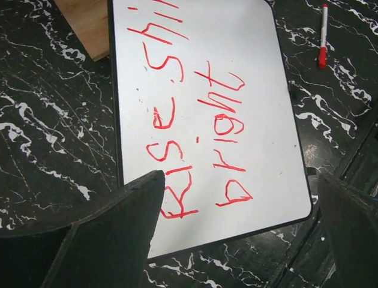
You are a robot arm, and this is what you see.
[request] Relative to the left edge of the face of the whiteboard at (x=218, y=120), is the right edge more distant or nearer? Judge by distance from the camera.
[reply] more distant
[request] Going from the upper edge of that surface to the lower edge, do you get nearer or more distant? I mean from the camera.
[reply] nearer
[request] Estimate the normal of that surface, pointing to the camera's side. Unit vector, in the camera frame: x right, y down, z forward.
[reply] x=0.43, y=-0.25, z=-0.86
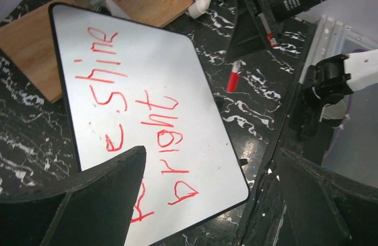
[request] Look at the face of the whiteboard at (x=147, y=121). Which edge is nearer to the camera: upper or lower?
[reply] lower
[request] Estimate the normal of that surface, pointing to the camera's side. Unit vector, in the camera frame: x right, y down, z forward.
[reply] x=0.53, y=-0.42, z=-0.73
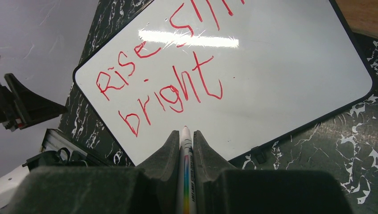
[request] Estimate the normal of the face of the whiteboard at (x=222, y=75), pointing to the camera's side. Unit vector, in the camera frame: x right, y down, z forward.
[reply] x=-0.23, y=0.25, z=-0.94
